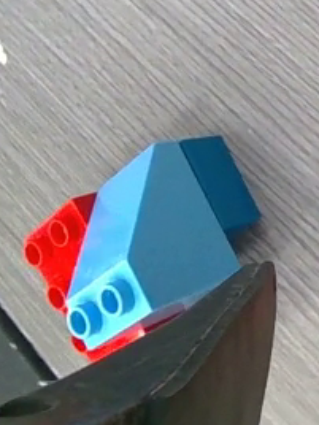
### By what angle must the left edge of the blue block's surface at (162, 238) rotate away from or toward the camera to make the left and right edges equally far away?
turn it away from the camera by 37°

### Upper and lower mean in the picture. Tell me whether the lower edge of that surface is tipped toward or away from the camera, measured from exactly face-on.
toward the camera

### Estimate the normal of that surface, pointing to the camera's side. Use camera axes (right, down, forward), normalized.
x=0.54, y=-0.45, z=-0.71

